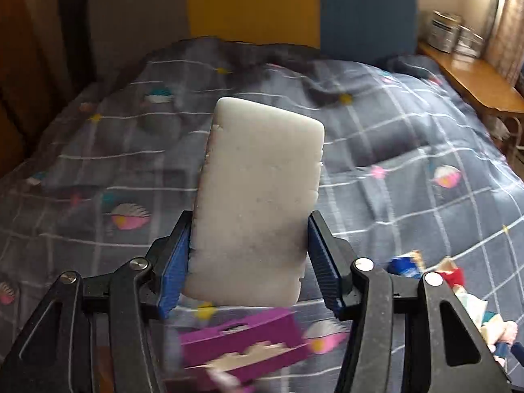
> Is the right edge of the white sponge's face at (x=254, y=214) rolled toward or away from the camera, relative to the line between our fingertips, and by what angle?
away by 6 deg
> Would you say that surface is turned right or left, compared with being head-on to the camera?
right
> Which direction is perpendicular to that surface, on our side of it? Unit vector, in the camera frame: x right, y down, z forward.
(0.17, -0.04, -0.98)
